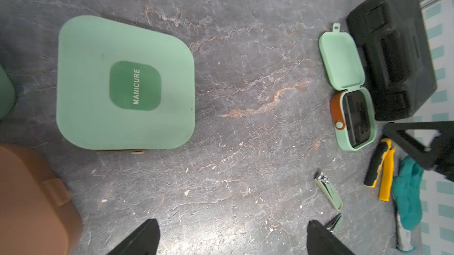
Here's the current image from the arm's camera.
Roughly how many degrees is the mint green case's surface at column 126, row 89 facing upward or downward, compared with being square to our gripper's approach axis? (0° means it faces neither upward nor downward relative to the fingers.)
30° up
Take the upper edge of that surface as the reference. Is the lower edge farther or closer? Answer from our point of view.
Closer
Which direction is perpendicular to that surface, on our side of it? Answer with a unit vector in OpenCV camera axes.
(0.42, -0.12, -0.90)
